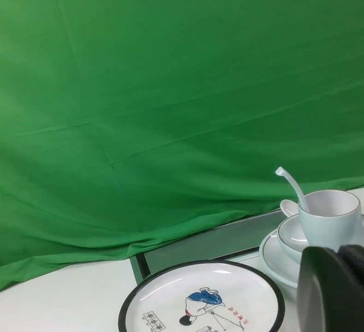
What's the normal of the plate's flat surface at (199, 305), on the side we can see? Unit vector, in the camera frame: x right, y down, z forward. (-0.15, -0.92, -0.35)
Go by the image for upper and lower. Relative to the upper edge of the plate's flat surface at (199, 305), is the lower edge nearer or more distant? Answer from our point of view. nearer
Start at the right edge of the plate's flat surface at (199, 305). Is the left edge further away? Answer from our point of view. yes
